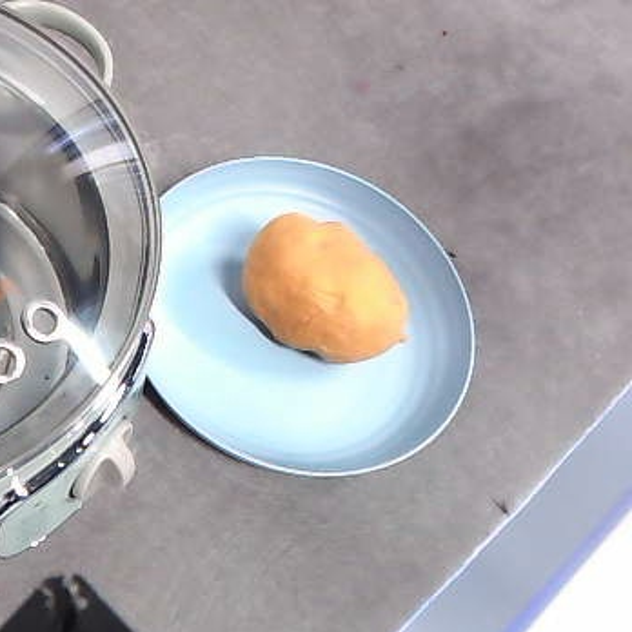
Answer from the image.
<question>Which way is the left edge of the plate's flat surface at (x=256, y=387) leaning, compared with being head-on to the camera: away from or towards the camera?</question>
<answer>towards</answer>
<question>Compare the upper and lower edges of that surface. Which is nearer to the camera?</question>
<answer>lower</answer>
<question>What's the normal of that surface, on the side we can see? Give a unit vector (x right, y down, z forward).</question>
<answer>x=0.35, y=-0.48, z=-0.80</answer>
